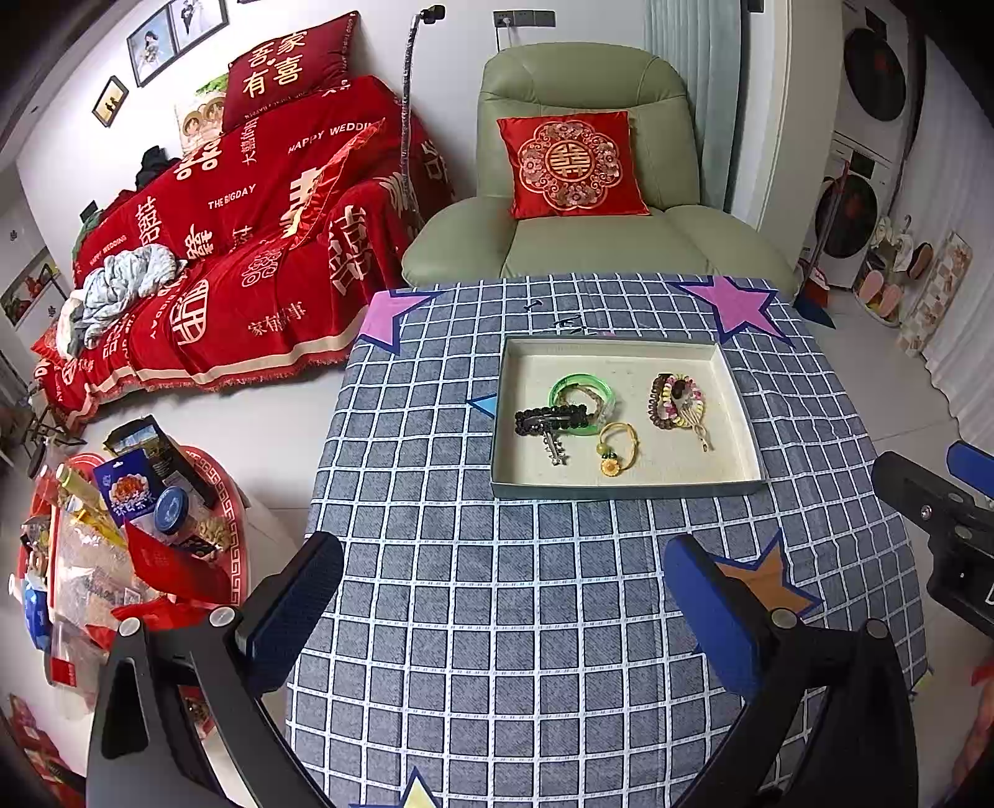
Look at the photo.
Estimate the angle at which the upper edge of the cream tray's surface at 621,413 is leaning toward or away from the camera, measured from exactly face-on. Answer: 38 degrees away from the camera
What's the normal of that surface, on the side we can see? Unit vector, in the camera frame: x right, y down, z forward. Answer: x=-0.09, y=-0.63, z=-0.77
